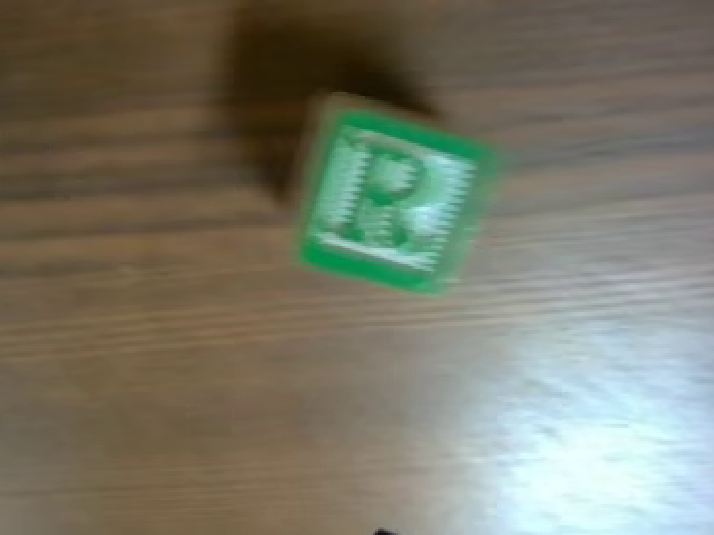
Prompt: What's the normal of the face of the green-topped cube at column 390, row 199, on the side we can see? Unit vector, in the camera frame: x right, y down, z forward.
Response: [0.07, 0.23, -0.97]

